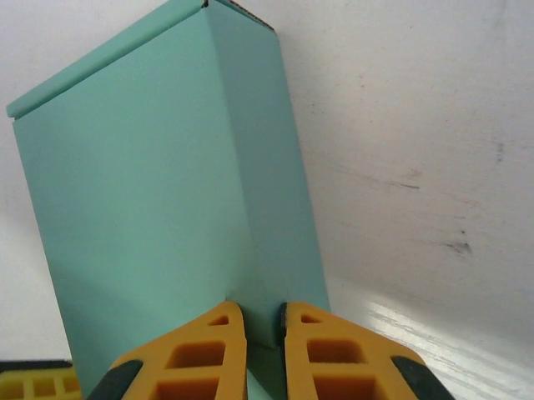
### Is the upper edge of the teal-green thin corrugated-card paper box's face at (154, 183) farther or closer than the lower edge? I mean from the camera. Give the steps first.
Normal (right, down, forward): x=-0.47, y=0.18, z=-0.86
Result: closer

